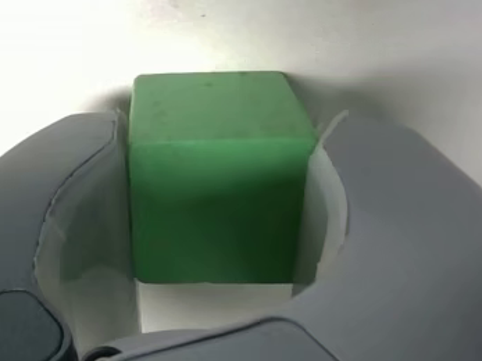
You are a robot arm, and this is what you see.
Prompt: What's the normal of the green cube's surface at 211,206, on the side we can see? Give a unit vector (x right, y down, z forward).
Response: [0.12, 0.43, -0.89]

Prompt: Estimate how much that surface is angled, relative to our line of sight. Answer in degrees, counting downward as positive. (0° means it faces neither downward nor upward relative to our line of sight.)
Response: 28

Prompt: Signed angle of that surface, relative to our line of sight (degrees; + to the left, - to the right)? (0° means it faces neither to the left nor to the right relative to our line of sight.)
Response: -5

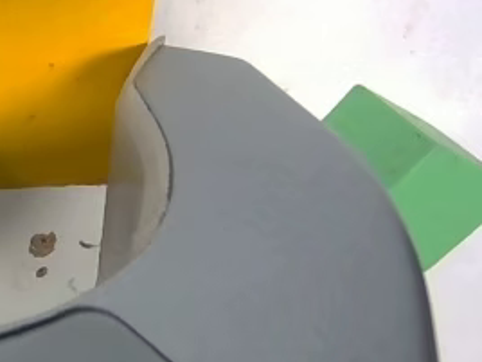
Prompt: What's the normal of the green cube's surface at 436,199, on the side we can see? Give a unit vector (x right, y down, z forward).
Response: [0.38, 0.57, -0.73]

